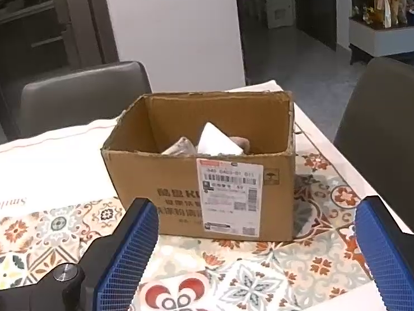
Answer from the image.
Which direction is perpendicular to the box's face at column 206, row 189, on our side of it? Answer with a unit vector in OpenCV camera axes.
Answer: (-0.23, 0.63, -0.74)
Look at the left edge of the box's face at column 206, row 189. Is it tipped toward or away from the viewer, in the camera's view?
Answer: Away
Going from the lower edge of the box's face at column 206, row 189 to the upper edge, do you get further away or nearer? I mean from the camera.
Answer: Nearer
